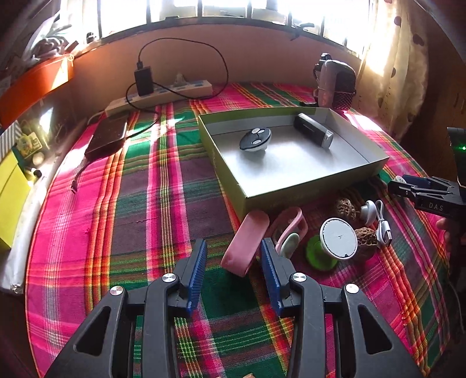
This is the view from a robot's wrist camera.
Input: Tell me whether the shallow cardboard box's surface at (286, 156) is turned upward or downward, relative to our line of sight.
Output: Up.
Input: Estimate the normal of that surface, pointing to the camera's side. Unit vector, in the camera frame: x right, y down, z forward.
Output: (0.04, -0.65, -0.76)
